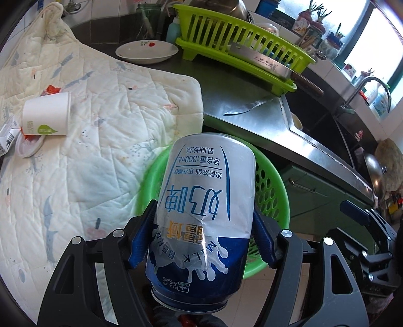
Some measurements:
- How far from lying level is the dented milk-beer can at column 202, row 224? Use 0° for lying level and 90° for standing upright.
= 10 degrees
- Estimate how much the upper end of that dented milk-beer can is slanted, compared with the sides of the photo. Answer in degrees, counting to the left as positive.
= -11
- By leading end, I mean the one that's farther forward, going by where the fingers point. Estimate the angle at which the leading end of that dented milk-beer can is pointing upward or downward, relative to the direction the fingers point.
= upward by 52 degrees
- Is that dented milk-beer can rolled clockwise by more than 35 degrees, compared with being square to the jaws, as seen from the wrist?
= nope
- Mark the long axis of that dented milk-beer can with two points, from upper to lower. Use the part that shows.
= column 218, row 133 and column 184, row 312
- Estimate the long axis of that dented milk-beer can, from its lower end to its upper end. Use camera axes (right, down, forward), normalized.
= x=0.19, y=-0.91, z=0.38
